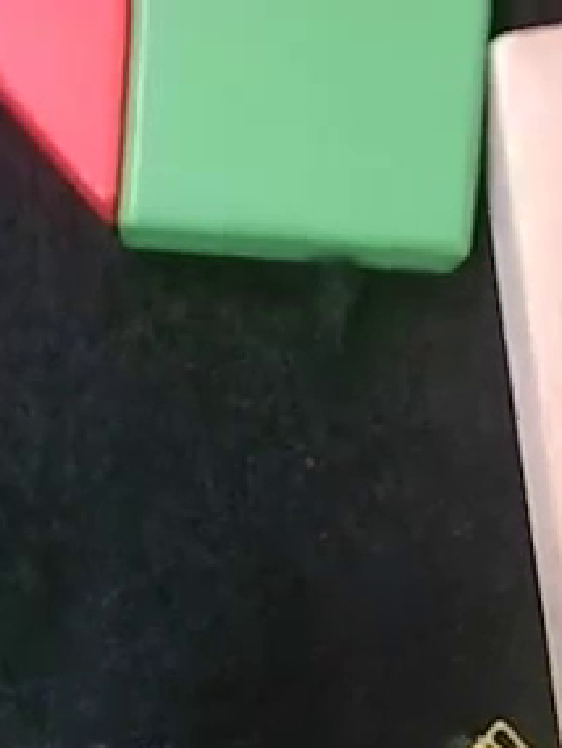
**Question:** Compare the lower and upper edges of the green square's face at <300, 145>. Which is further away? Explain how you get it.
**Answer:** Normal (right, down, forward): (0.09, -0.09, -0.99)
Result: upper

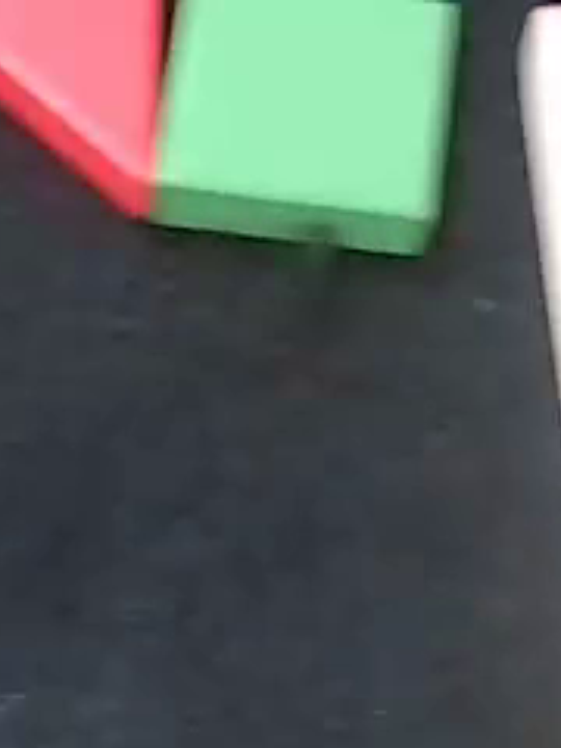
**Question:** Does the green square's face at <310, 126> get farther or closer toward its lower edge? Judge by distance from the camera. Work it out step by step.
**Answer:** Normal (right, down, forward): (0.11, -0.50, -0.86)
Result: closer

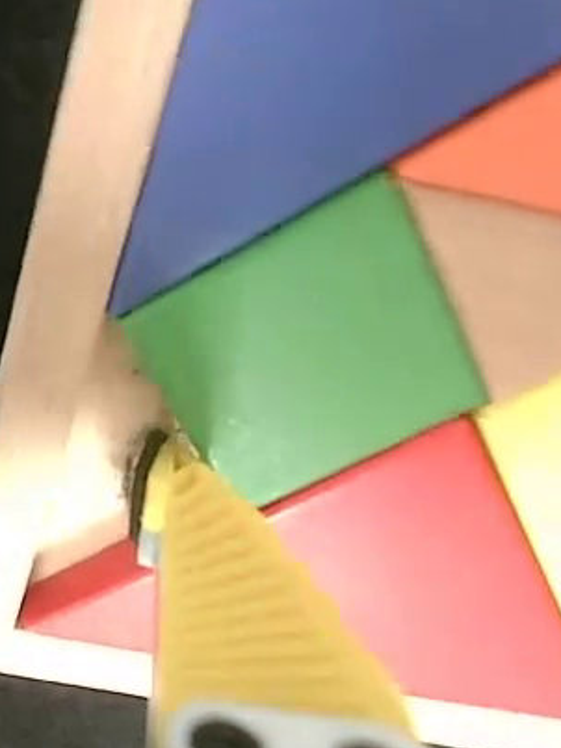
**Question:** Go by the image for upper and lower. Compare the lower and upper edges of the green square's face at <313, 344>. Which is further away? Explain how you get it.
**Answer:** Normal (right, down, forward): (0.28, 0.44, -0.85)
Result: lower

